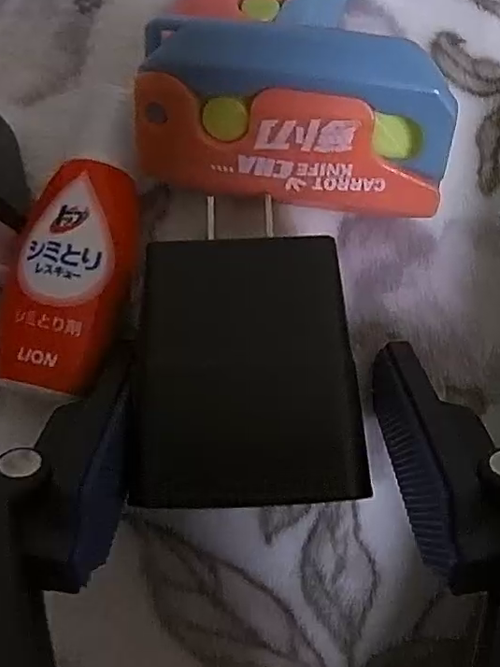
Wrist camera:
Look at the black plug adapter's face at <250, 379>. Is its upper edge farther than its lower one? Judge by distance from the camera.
yes
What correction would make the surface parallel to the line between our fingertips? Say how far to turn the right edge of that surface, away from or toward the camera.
turn it 1° toward the camera
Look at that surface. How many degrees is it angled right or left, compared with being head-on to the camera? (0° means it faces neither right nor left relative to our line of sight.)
0°
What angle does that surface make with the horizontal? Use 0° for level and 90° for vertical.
7°
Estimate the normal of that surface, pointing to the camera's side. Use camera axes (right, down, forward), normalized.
[0.00, -0.30, -0.95]
